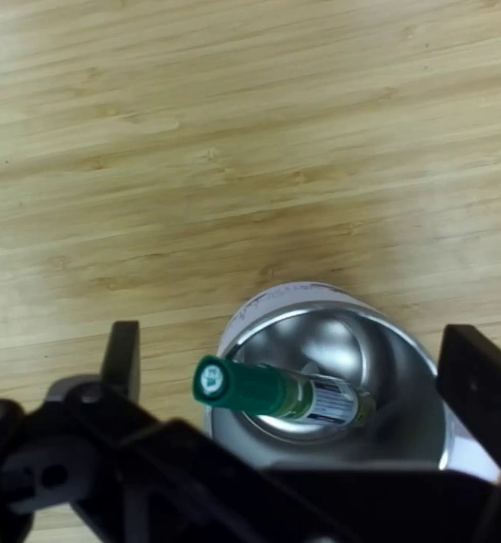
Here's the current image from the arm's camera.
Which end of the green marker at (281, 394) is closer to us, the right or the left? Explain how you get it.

Ends: left (193, 378); right (375, 411)
Axis, right to left (right, down, forward): [-0.57, -0.26, -0.78]
Result: left

